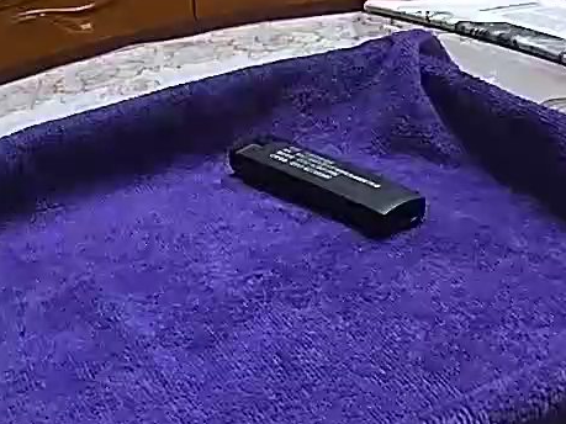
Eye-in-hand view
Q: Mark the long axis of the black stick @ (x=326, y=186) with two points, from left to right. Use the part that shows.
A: (x=231, y=151) and (x=419, y=225)
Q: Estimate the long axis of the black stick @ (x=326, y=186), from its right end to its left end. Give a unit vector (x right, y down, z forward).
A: [-0.68, -0.31, 0.67]
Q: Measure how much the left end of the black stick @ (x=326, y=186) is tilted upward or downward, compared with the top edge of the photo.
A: upward by 21°
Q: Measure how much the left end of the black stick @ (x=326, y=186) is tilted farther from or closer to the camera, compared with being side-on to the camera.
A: farther from the camera by 41°
